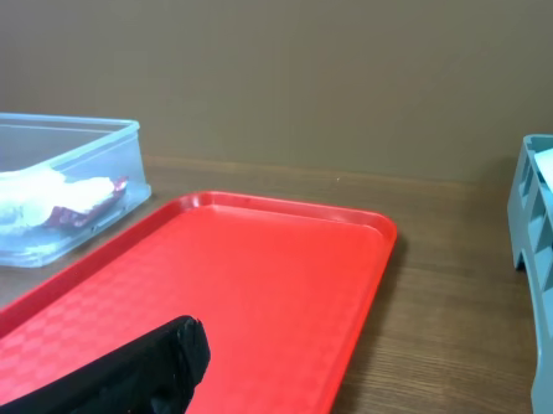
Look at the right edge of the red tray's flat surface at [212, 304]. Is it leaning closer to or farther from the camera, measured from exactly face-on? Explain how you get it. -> Normal (right, down, forward): x=-0.11, y=-0.88, z=-0.46
Result: Closer.
